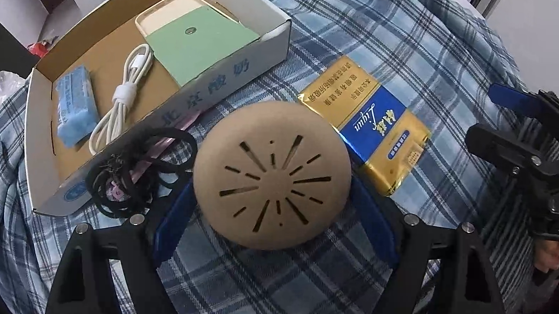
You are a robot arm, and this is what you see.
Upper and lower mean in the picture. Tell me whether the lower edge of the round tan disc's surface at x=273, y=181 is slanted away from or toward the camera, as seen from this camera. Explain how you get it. Normal (right, down, forward): (0.12, 0.13, -0.99)
Result: away
